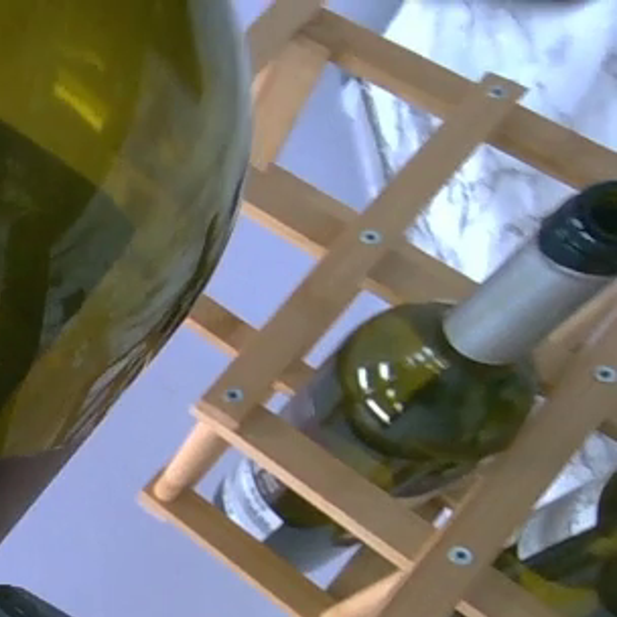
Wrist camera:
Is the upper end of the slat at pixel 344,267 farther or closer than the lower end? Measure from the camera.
Farther.
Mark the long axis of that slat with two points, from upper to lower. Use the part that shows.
507,81 and 215,417
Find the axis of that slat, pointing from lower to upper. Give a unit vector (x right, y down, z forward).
x=0.47, y=-0.63, z=0.62
